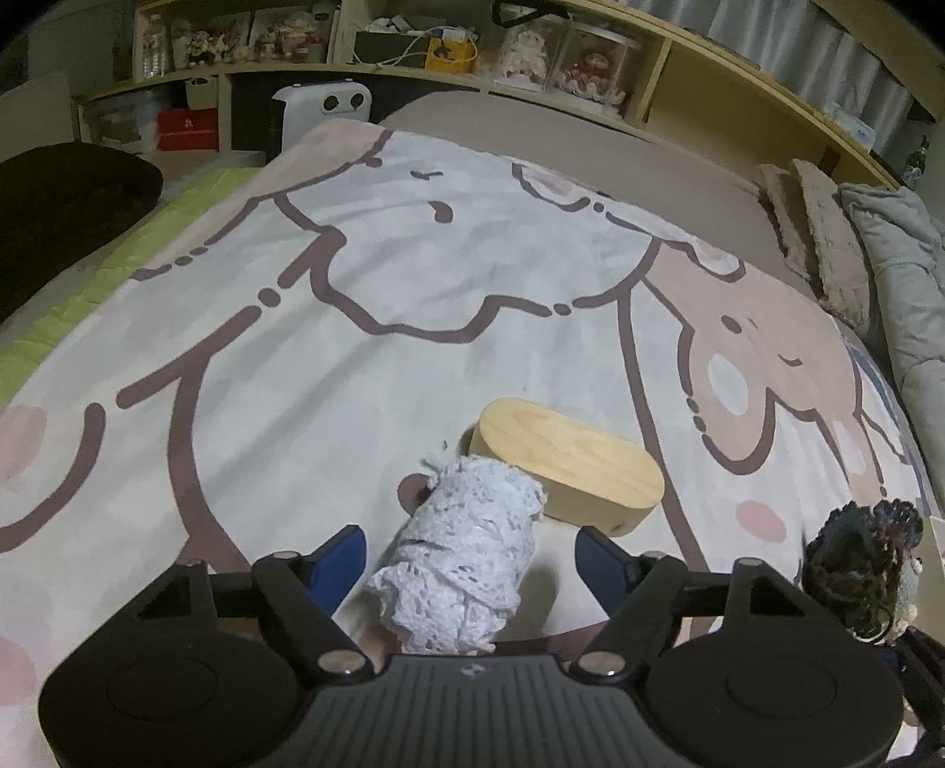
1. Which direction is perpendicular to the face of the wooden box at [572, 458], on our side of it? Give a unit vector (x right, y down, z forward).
[0.23, -0.69, -0.68]
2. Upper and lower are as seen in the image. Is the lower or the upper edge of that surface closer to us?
lower
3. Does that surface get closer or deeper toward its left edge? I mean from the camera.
closer
